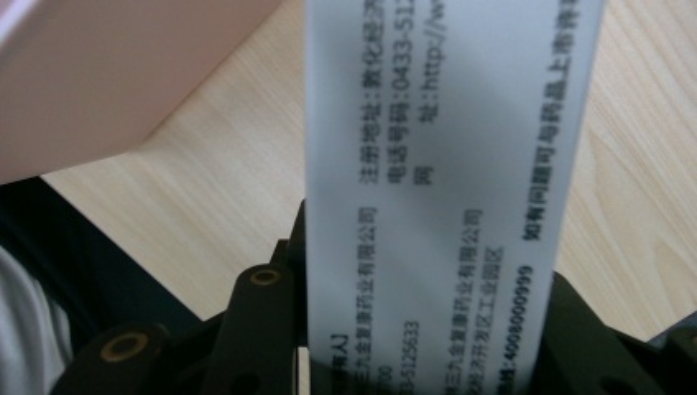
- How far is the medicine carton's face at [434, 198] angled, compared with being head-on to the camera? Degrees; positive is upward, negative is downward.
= -17
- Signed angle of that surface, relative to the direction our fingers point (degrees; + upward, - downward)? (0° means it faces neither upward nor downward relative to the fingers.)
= 1
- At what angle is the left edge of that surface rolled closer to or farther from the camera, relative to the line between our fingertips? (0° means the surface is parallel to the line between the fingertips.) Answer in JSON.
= {"direction": "farther", "degrees": 3}
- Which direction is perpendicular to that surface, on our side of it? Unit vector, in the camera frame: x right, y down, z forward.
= x=-0.05, y=0.29, z=-0.96
